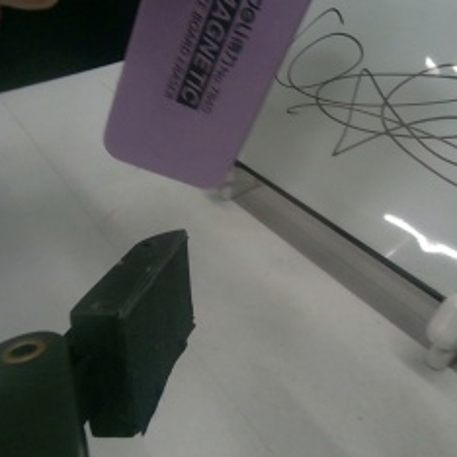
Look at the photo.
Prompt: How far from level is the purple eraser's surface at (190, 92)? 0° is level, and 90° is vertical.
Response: 72 degrees.

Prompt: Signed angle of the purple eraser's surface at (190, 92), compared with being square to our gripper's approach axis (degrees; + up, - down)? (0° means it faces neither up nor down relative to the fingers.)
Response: -6

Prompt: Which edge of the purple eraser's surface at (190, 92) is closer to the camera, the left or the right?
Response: The right edge.

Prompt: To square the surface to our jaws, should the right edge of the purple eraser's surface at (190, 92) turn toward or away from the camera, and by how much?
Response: Turn it 4 degrees away from the camera.

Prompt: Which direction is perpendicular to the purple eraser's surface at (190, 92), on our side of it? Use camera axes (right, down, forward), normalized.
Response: (-0.21, 0.39, -0.90)

